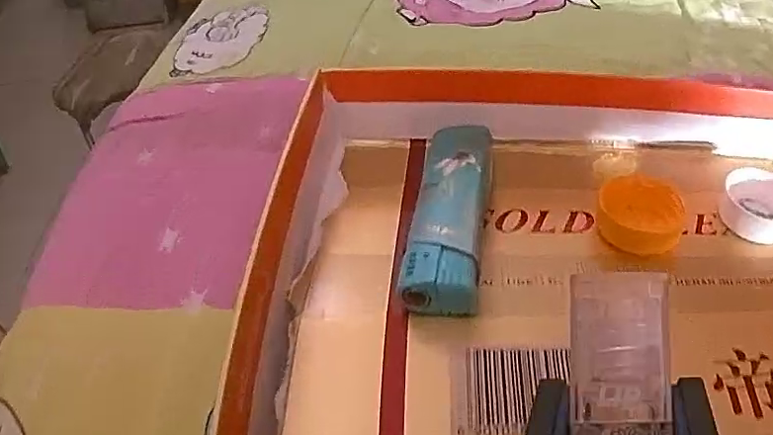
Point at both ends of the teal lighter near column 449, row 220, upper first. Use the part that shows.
column 466, row 122 and column 436, row 318
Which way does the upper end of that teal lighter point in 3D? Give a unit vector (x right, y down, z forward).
[0.18, -0.66, 0.73]
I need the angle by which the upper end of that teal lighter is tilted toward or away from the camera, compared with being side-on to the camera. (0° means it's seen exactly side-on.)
50 degrees away
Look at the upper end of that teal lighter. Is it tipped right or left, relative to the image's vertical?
right
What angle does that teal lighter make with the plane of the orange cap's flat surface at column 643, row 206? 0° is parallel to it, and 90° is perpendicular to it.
6 degrees
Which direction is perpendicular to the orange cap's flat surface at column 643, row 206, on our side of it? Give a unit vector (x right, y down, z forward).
[-0.09, -0.68, -0.73]
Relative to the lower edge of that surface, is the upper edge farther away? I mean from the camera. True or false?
true
